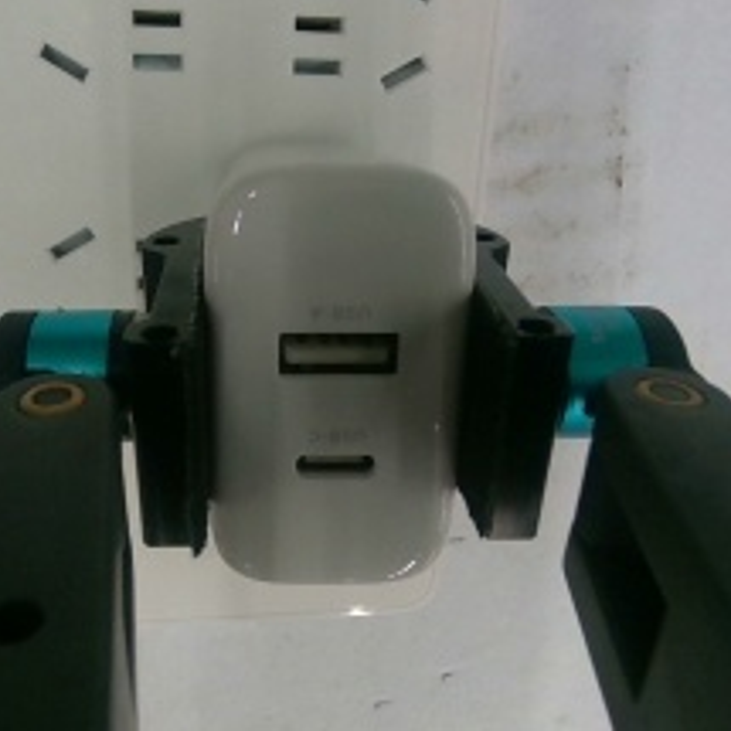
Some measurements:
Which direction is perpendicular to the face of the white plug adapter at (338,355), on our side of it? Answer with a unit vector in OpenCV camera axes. [0.12, 0.33, -0.94]
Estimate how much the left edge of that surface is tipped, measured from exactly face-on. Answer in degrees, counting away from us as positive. -5
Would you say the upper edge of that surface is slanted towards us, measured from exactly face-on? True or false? true
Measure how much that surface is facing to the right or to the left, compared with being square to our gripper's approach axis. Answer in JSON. {"direction": "left", "degrees": 1}
